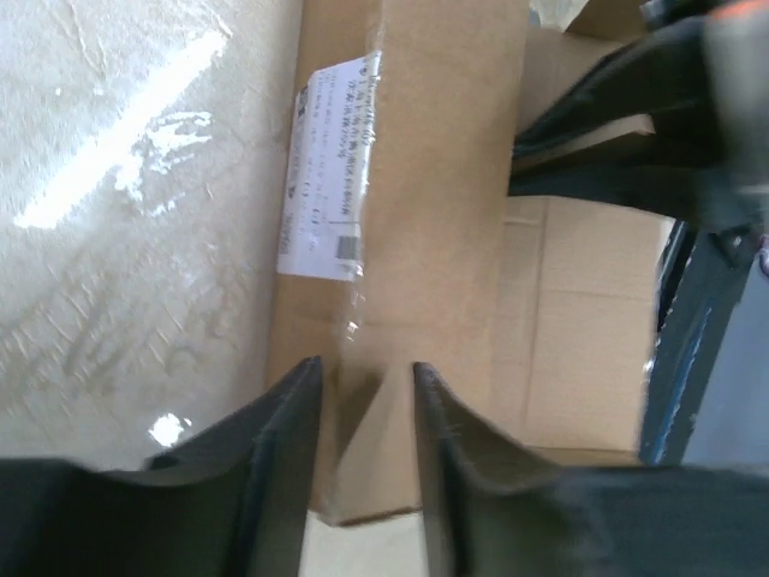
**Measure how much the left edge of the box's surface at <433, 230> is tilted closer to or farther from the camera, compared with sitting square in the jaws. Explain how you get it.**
Normal (right, down, forward): (0.58, 0.05, -0.82)
Line between the fingertips: (1.00, 0.00, 0.00)
Result: closer by 35 degrees

